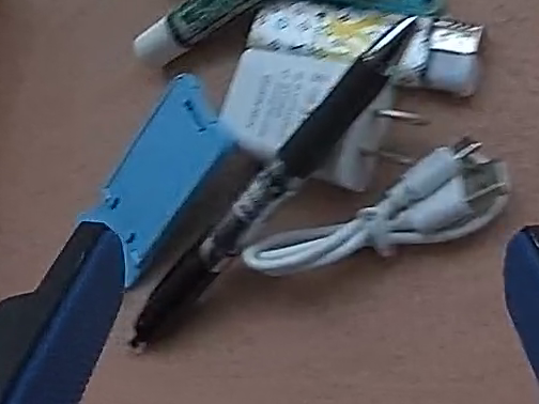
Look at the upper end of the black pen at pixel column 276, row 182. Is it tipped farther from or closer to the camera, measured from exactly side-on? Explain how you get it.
Ends: upper column 421, row 16; lower column 128, row 344
Axis, lower to upper (right, down, forward): (0.60, -0.67, -0.44)
Result: Closer to the camera.
